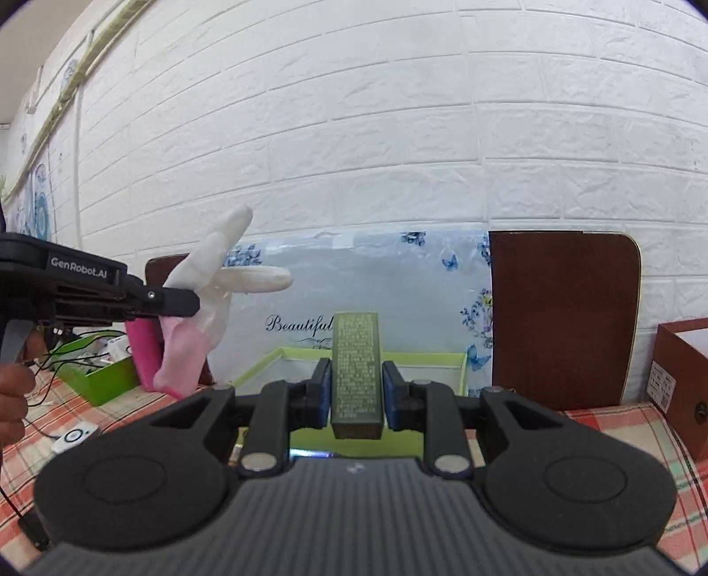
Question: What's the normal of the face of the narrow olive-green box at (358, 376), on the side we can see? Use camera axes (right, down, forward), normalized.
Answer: [-0.09, -0.69, -0.72]

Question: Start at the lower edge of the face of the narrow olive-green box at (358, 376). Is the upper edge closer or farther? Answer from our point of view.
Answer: farther

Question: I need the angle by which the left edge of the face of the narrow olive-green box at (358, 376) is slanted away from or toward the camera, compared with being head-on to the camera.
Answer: away from the camera by 5°

